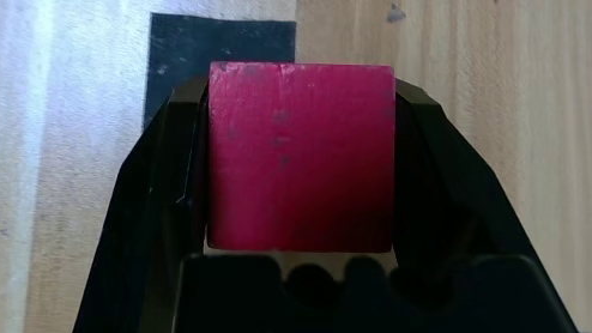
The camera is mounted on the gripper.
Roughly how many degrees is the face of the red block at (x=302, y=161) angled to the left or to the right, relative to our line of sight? right by 5°
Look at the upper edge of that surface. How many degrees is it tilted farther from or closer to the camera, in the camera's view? closer by 8°
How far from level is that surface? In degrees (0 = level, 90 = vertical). 7°
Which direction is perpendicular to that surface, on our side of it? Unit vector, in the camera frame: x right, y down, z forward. x=0.07, y=0.15, z=-0.99
